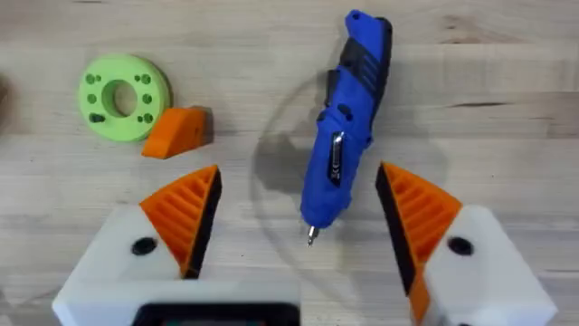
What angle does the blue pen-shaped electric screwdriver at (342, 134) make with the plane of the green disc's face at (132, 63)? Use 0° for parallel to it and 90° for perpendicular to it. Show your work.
Ends: lower (309, 245); upper (378, 15)
Axis, upper to lower (right, down, forward): x=-0.27, y=0.95, z=0.13
Other normal: x=-0.08, y=0.17, z=-0.98
Result: 3 degrees
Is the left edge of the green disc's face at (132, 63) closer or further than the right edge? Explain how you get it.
Normal (right, down, forward): x=-0.08, y=0.17, z=-0.98
Result: Further
